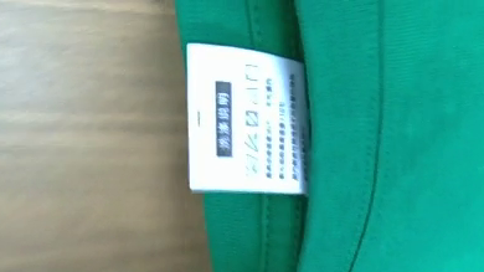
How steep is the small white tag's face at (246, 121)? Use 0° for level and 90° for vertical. 25 degrees
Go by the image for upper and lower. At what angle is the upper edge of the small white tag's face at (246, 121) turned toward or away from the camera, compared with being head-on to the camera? Away by 2 degrees
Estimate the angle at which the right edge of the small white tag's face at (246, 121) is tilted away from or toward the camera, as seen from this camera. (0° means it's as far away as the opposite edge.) Away by 21 degrees
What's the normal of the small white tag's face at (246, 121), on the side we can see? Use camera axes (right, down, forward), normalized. x=0.34, y=0.00, z=-0.94
